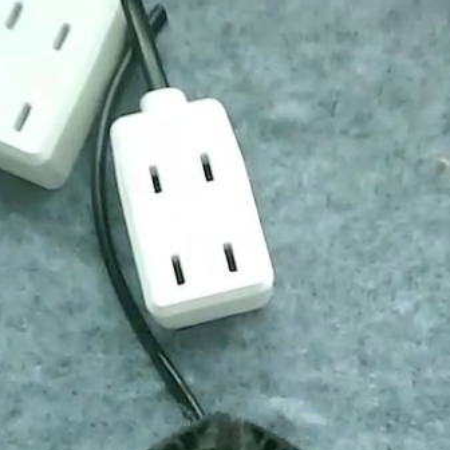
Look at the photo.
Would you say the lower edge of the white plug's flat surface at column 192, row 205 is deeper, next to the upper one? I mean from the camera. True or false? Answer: False
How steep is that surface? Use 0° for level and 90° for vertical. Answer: 1°
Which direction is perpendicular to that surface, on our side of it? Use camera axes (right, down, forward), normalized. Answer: x=-0.04, y=-0.33, z=-0.94
